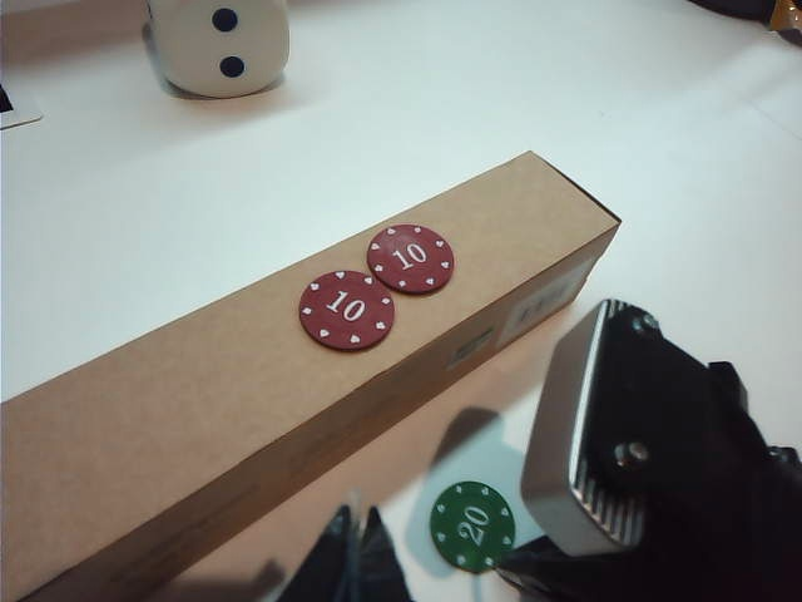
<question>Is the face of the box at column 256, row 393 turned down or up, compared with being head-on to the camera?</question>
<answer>Up.</answer>
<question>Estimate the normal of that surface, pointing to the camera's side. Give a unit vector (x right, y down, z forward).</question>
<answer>x=0.14, y=-0.57, z=-0.81</answer>
